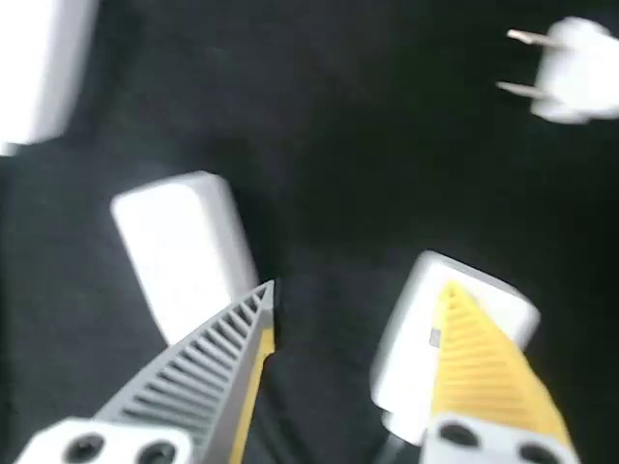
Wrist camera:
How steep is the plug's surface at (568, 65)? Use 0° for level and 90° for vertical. 15 degrees.
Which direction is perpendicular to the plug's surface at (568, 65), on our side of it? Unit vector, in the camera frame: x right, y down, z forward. (-0.29, 0.24, -0.93)
